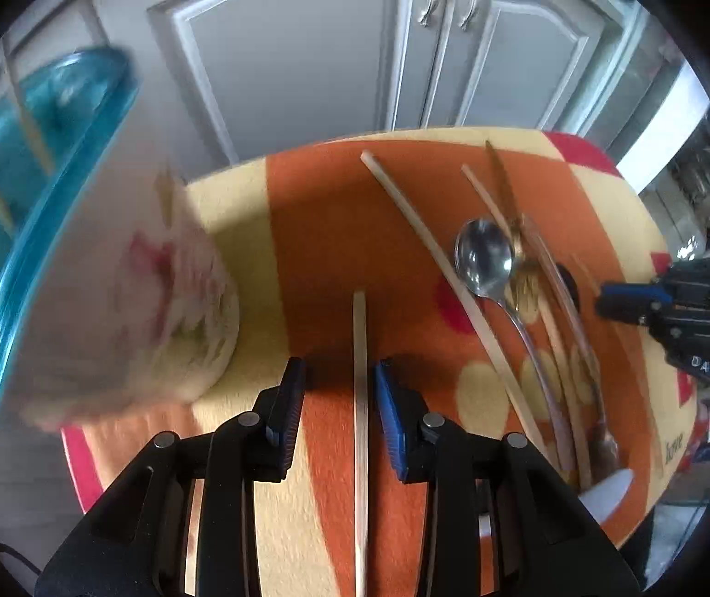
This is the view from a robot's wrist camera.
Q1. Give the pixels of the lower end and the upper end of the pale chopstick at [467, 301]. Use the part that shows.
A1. [543, 465] and [362, 152]

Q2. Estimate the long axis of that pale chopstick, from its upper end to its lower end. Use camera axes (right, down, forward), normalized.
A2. [0.45, 0.85, -0.28]

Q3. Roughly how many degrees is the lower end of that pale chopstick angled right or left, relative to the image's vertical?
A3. Right by 30 degrees.

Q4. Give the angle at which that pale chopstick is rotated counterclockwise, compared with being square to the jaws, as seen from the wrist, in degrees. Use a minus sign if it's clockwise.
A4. 31

